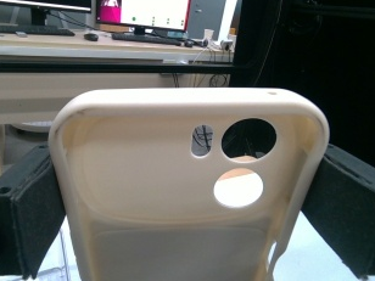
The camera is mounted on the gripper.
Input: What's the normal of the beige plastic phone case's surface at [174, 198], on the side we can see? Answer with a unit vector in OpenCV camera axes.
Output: x=0.16, y=0.41, z=-0.90
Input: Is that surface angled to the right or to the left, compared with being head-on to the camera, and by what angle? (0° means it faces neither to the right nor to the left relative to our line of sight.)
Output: Right by 8 deg.
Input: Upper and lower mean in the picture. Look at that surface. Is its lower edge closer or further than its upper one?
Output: Further.
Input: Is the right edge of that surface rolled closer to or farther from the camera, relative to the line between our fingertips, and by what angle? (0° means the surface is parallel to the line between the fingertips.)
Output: Farther by 3 deg.
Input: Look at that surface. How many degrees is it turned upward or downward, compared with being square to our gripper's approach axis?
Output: Down by 4 deg.
